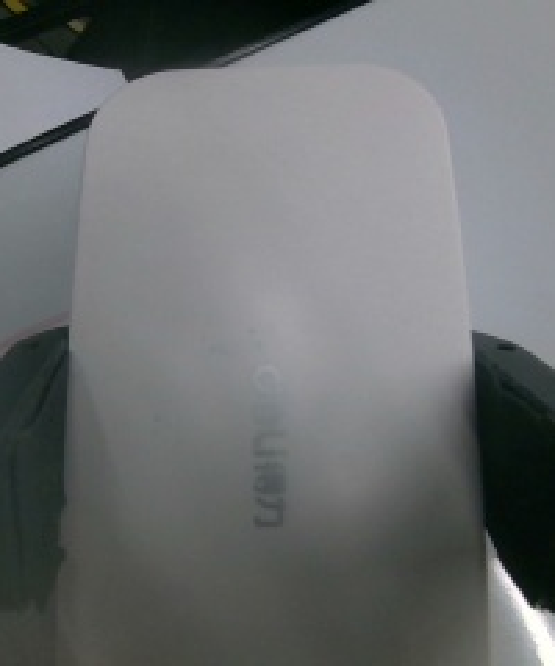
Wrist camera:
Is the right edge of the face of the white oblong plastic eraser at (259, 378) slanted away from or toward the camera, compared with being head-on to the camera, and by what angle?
away by 1 degree

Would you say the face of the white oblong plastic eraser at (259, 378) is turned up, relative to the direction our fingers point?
yes

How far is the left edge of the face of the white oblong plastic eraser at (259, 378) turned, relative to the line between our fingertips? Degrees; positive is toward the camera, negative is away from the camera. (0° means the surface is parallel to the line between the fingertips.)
-4

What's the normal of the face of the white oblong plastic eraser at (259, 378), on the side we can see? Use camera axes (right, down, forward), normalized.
(0.05, -0.20, -0.98)

